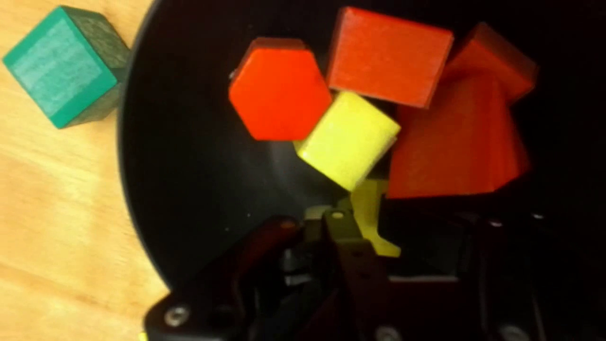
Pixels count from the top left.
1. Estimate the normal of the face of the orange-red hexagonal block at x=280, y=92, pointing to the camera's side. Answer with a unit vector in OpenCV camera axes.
[0.11, 0.59, -0.80]
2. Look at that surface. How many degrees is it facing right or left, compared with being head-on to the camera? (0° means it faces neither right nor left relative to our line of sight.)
right by 3 degrees
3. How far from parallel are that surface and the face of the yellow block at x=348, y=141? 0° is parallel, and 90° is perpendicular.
18 degrees
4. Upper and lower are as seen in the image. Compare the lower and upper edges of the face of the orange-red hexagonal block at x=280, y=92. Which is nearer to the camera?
upper
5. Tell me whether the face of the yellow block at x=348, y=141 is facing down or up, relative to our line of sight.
down
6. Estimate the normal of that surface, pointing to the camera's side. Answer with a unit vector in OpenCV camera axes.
[-0.01, 0.33, -0.94]
